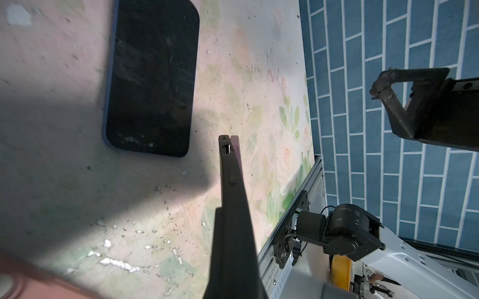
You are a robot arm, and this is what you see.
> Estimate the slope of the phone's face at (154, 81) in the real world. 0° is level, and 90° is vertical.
2 degrees.
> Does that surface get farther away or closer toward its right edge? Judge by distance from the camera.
Farther away.
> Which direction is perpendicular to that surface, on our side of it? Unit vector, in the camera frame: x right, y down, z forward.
x=0.80, y=-0.03, z=-0.59
